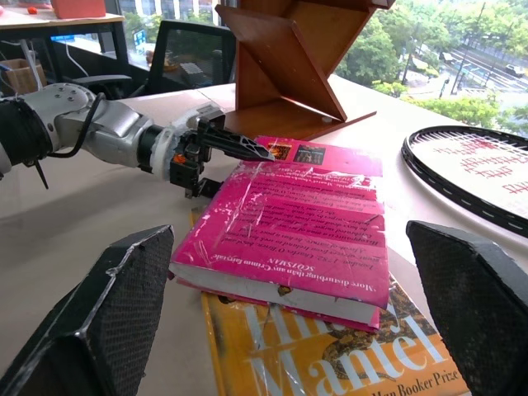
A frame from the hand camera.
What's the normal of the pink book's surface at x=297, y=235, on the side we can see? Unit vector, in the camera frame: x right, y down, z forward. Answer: [0.01, -0.82, -0.58]
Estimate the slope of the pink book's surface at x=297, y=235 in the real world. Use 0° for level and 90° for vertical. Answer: 3°.
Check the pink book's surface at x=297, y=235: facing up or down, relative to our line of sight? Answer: Up.
